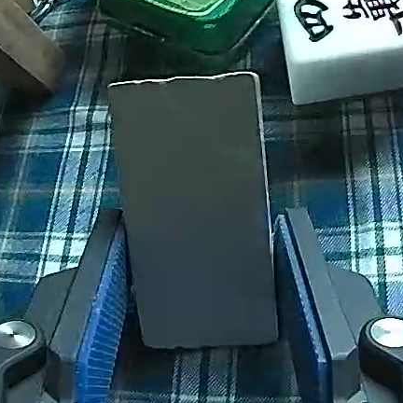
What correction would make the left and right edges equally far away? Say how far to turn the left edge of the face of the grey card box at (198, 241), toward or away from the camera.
turn it toward the camera by 5 deg
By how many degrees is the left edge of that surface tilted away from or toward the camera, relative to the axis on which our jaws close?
away by 4 deg
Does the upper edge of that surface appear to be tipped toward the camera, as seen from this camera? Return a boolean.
true
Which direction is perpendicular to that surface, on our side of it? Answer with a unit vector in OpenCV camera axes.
(-0.08, 0.30, -0.95)
